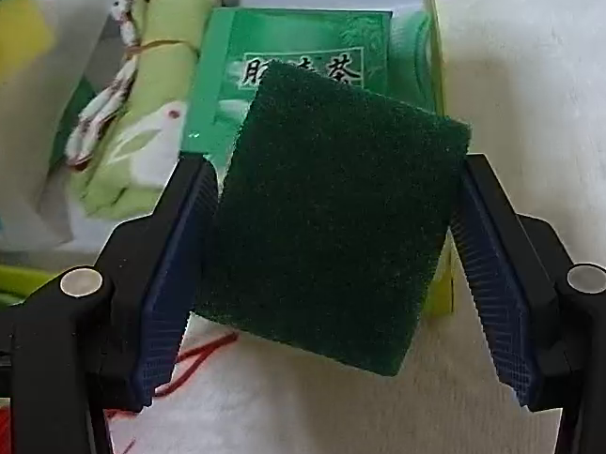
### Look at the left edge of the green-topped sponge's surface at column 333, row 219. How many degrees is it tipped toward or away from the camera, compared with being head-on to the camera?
1° away from the camera

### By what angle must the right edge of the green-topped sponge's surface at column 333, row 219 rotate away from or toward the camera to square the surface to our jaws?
turn it 2° away from the camera

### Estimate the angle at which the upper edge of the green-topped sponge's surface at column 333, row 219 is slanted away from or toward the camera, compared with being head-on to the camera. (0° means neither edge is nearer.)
1° toward the camera

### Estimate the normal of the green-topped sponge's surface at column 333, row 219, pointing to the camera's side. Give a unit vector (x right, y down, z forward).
(-0.06, 0.02, -1.00)

